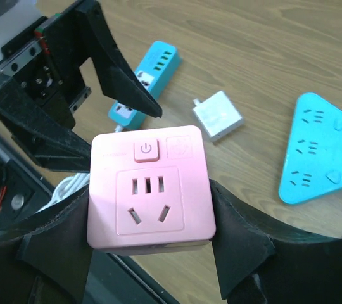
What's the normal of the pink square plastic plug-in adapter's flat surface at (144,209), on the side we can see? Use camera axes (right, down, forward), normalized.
[-0.02, -0.37, -0.93]
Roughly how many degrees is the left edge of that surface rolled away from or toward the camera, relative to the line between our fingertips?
2 deg away from the camera.
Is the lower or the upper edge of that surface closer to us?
The lower edge.
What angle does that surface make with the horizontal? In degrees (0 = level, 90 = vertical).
18 deg.
